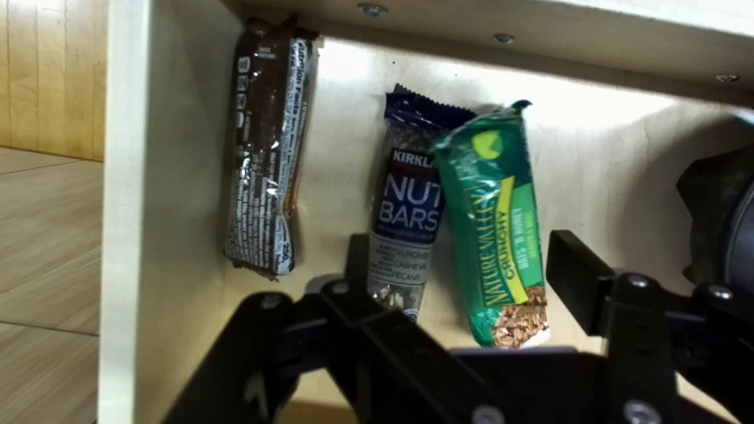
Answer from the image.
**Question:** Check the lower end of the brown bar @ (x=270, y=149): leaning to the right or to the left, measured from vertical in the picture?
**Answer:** Left

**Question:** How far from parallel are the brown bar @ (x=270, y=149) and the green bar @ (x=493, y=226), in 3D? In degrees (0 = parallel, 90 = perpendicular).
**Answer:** 24°

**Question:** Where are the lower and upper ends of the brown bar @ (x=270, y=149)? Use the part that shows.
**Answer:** (x=250, y=275) and (x=291, y=15)

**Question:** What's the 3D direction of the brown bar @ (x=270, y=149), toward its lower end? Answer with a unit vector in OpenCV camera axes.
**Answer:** [-0.19, 0.98, 0.11]

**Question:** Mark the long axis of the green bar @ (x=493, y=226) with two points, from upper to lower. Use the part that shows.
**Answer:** (x=474, y=109) and (x=513, y=348)

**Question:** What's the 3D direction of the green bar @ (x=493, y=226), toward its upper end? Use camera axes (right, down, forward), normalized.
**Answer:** [-0.21, -0.95, -0.22]

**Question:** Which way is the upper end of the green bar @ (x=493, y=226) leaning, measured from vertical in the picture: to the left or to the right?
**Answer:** Left

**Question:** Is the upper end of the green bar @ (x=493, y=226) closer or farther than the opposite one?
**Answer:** Closer

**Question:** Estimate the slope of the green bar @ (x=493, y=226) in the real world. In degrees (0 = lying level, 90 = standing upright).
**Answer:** 1°

